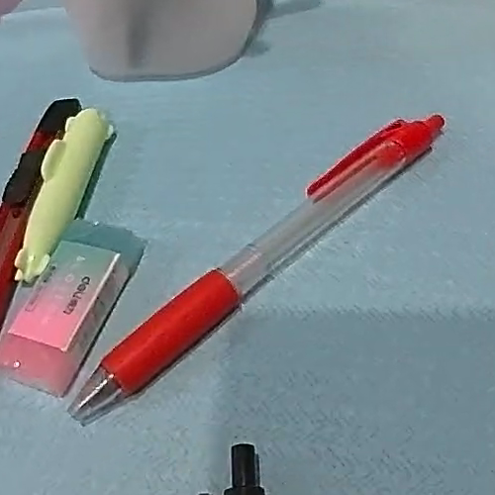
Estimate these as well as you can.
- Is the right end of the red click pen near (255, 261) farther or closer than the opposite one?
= Farther.
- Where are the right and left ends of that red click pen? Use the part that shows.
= (438, 113) and (77, 419)
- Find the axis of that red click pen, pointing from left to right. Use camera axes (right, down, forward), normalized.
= [0.70, -0.59, 0.41]
